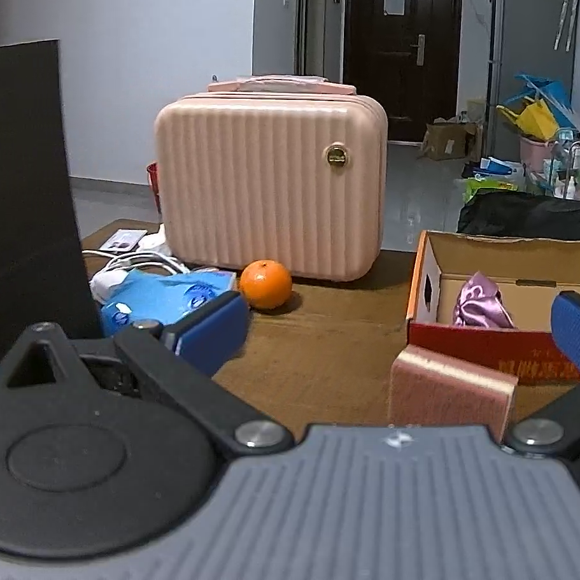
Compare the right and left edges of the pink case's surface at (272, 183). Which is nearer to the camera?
the right edge
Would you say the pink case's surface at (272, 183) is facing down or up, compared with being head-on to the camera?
down
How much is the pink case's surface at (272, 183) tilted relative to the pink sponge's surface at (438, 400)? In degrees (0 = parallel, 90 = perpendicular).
23 deg
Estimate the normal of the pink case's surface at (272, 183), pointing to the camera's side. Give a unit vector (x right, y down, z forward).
x=-0.27, y=0.48, z=-0.83
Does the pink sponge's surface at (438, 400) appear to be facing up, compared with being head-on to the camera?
no
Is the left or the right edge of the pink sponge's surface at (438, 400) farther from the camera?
the left edge
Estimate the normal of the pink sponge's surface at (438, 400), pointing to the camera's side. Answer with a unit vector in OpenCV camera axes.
x=-0.62, y=0.36, z=-0.70
